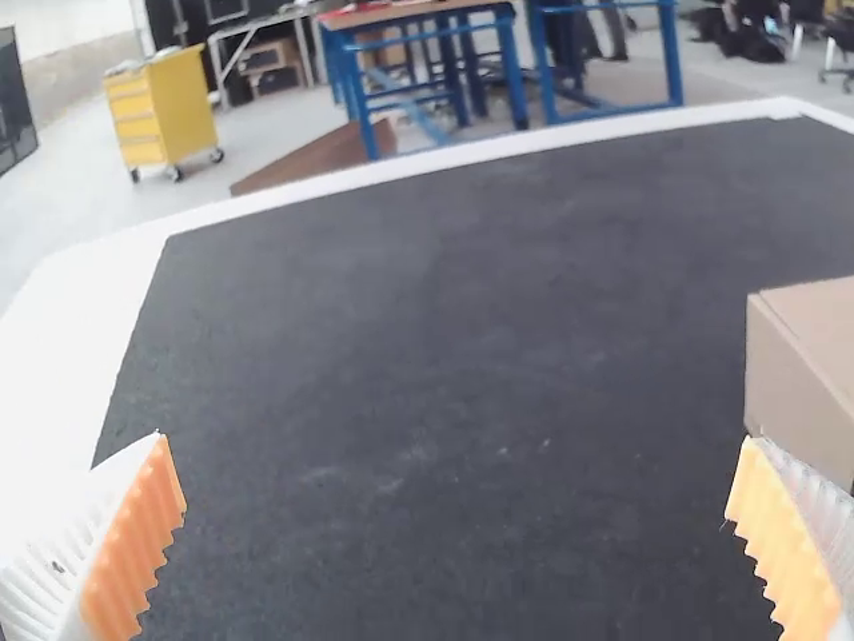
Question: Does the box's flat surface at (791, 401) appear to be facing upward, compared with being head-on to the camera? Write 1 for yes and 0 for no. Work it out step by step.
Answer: Normal (right, down, forward): [-0.98, 0.17, 0.05]
Result: 0

